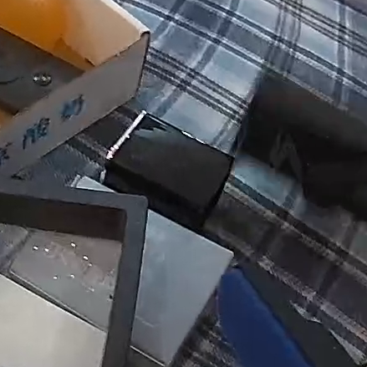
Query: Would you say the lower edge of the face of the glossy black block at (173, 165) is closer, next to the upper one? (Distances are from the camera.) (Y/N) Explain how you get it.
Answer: Normal (right, down, forward): x=0.16, y=-0.53, z=-0.83
Result: Y
